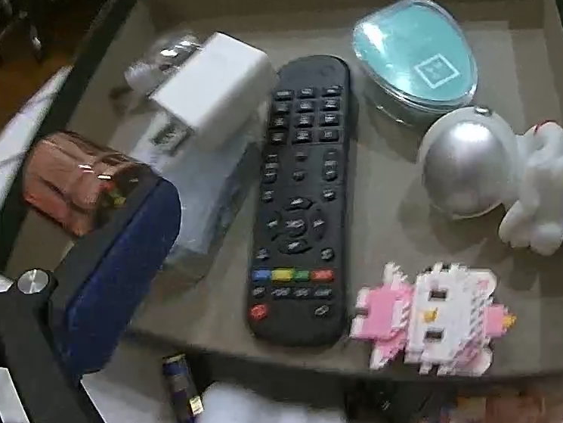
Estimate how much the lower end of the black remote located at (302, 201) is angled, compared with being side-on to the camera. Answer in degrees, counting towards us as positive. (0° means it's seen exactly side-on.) 24
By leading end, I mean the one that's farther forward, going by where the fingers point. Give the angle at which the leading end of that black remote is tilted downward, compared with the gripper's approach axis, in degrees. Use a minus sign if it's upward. -35
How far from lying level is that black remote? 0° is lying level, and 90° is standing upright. 4 degrees
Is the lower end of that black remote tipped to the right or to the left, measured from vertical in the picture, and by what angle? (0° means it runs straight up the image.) to the left by 4 degrees
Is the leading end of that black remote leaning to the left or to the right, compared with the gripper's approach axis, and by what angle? 0 degrees
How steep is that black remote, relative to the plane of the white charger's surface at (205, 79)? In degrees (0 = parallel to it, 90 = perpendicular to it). 4 degrees
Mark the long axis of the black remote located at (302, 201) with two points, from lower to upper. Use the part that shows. (293, 348) and (316, 53)
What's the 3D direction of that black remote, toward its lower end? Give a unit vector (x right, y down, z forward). [-0.10, 0.93, -0.34]
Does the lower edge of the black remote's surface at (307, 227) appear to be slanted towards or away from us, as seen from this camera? towards us
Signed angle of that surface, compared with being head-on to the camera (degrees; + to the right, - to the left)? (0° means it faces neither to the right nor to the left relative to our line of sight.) -17
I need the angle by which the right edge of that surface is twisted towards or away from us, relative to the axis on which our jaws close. towards us by 9 degrees
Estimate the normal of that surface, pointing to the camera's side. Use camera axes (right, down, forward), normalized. [-0.32, -0.36, -0.88]
